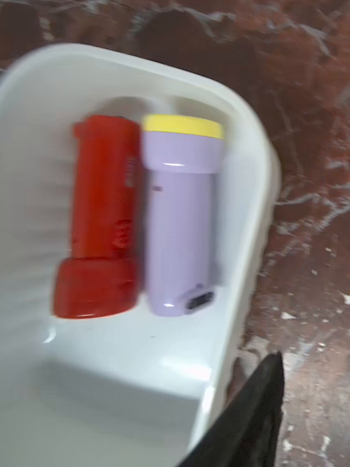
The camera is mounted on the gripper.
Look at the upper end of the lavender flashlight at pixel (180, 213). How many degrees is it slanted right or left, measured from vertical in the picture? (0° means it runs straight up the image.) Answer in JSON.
{"direction": "right", "degrees": 3}

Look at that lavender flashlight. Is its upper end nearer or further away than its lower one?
nearer

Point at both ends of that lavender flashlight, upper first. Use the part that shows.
(185, 116) and (174, 316)

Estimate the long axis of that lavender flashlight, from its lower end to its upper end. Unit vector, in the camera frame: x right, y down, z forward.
x=0.02, y=-0.98, z=-0.19

